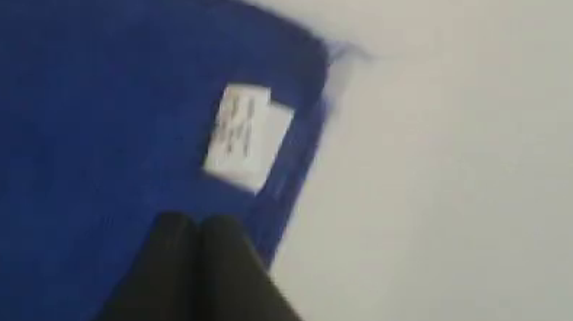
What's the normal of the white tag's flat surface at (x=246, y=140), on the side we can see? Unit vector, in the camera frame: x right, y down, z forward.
x=0.09, y=-0.14, z=-0.99
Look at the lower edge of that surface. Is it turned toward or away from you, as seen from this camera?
toward me
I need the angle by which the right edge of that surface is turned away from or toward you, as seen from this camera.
2° away from me
